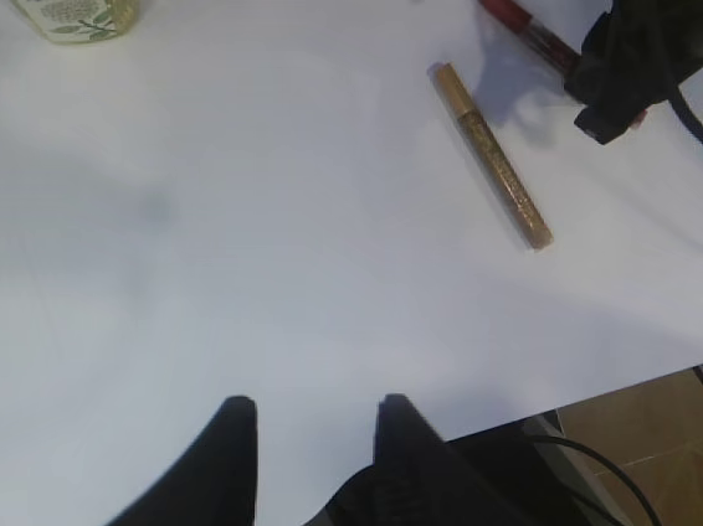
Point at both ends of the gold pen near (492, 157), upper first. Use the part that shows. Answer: (439, 68) and (546, 246)
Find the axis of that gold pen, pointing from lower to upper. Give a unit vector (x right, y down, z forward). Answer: x=-0.53, y=-0.85, z=-0.09
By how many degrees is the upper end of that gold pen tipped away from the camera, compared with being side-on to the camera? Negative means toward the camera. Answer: -4
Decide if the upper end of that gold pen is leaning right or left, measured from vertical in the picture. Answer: left
